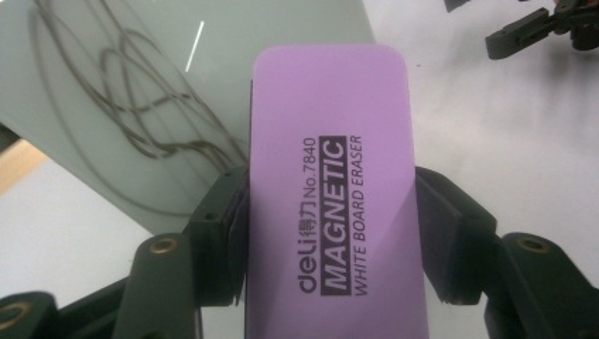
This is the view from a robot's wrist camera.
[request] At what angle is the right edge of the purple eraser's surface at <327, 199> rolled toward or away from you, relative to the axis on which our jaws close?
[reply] 0 degrees
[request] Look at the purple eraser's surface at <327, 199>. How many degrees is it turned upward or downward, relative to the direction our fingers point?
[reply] 27 degrees upward
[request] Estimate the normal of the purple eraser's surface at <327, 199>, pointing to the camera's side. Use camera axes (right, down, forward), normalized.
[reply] (0.01, -0.16, -0.99)
